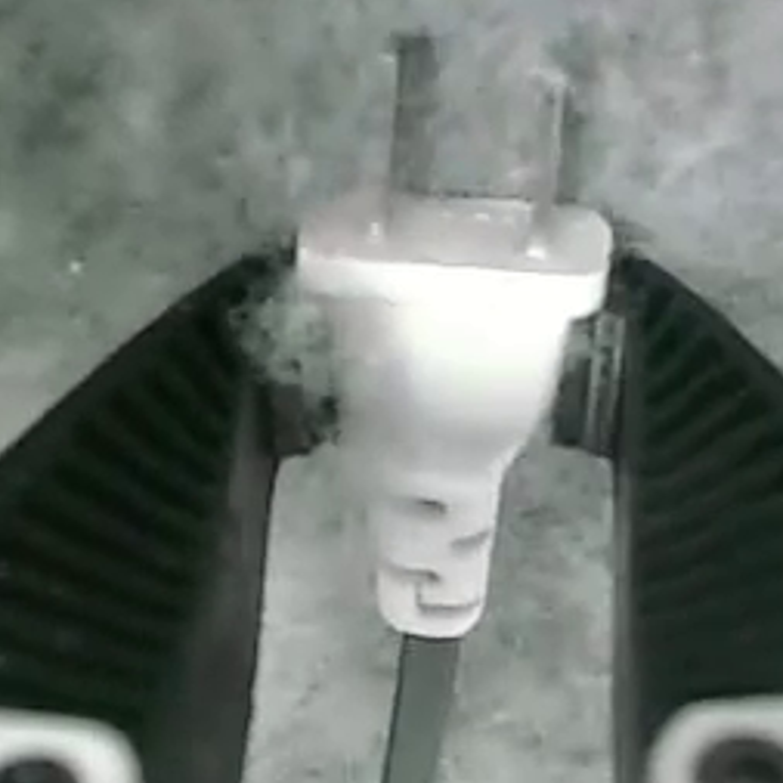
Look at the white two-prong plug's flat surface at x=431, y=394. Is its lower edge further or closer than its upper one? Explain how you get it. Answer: Normal (right, down, forward): [-0.06, 0.65, -0.76]
Result: Further
